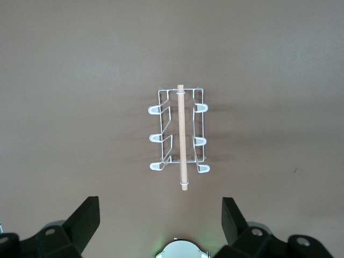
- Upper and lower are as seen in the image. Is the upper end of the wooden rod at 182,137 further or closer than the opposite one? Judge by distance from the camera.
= Closer.
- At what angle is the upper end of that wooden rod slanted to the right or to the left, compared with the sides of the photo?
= To the left by 2 degrees.
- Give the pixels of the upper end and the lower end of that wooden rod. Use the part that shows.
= 180,85 and 184,190
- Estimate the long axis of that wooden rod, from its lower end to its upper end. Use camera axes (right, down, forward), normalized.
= [-0.04, -0.98, -0.18]
